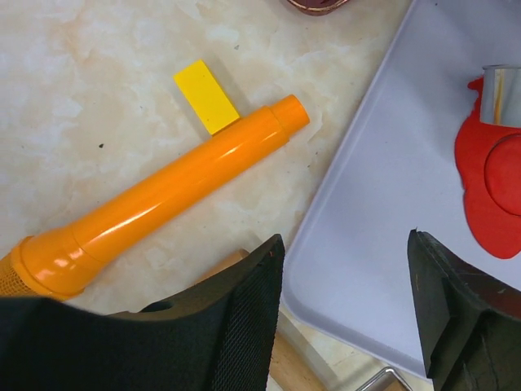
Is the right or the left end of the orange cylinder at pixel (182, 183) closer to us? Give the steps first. Ends: right (300, 104); left (27, 287)
Axis, left to right (right, down, forward): (0.81, -0.58, -0.07)
Result: The right end
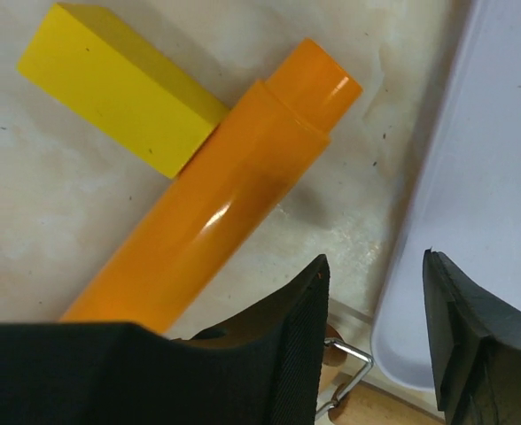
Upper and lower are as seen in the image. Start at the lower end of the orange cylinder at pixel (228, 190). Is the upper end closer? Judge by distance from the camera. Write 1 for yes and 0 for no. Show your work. Ends: upper (334, 61); lower (103, 343)
Axis, lower to upper (right, down, forward): (0.58, -0.71, -0.39)
Result: 1
